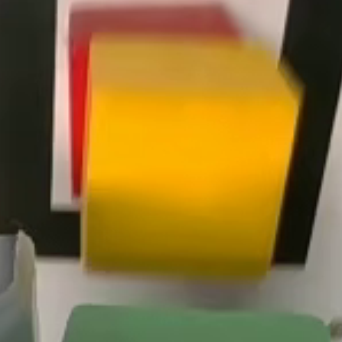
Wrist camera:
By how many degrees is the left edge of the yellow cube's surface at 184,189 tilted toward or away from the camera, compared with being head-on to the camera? toward by 6 degrees
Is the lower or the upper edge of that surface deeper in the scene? lower
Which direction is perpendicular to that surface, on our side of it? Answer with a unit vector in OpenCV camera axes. x=0.09, y=0.35, z=-0.93
